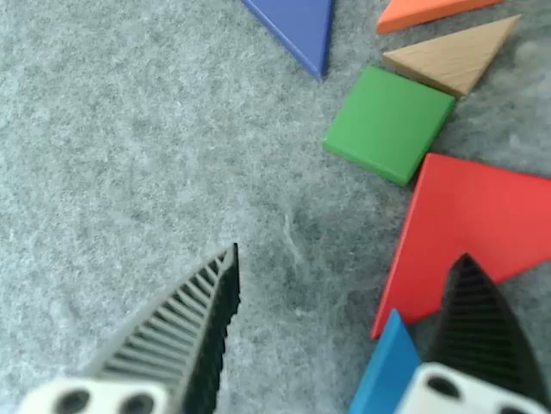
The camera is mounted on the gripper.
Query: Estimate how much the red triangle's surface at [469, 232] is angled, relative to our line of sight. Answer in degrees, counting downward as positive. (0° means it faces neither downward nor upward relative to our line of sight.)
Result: -6
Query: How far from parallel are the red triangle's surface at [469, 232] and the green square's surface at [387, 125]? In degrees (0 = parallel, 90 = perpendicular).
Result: 1 degree.
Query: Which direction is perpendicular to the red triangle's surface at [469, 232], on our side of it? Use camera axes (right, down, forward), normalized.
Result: (-0.24, -0.17, -0.95)
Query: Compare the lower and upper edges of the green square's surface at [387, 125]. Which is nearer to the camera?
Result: Lower.
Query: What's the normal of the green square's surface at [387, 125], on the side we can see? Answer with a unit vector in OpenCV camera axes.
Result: (-0.24, -0.18, -0.95)
